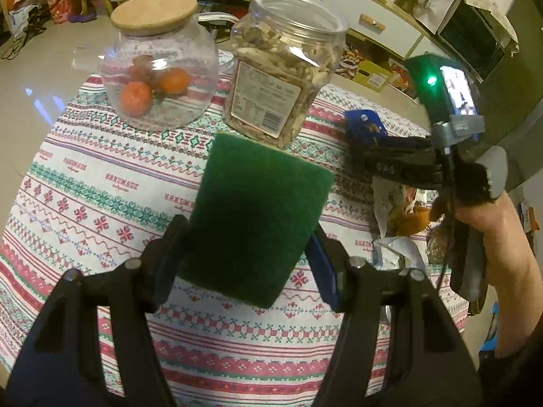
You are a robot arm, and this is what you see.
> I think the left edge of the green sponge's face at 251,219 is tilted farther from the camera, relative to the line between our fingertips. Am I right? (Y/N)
Y
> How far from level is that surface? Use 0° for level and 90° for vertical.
35 deg.
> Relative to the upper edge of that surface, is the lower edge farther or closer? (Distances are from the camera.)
Farther.
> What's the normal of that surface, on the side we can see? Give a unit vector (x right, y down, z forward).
(-0.02, 0.23, -0.97)
